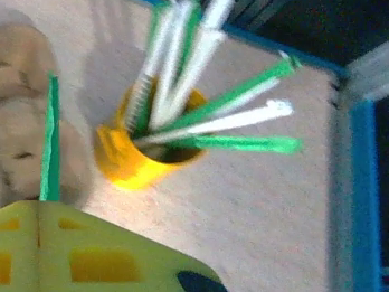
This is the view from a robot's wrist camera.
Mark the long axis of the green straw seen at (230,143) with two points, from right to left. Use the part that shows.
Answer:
(302,144) and (165,141)
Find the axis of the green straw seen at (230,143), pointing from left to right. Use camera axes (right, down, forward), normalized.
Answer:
x=0.84, y=0.00, z=-0.54
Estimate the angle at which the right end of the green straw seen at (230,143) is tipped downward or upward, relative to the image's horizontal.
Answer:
1° down
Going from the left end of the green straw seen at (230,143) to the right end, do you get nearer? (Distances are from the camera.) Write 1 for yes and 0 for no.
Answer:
1
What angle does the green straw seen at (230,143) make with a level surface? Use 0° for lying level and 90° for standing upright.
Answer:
56°
